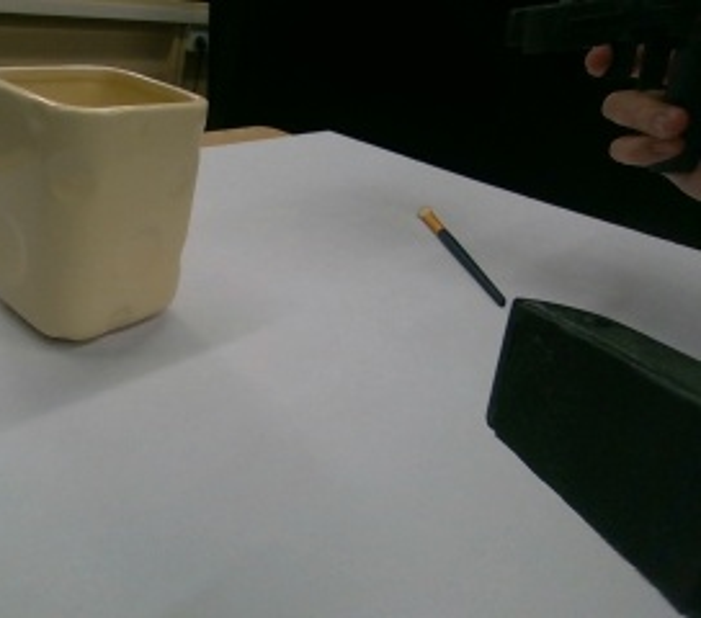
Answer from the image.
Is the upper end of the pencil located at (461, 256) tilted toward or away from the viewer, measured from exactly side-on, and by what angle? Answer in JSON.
{"direction": "away", "degrees": 55}
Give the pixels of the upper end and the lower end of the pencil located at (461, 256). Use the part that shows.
(421, 209) and (503, 305)
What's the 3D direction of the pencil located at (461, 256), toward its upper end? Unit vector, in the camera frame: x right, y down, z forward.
(-0.21, -0.53, 0.82)
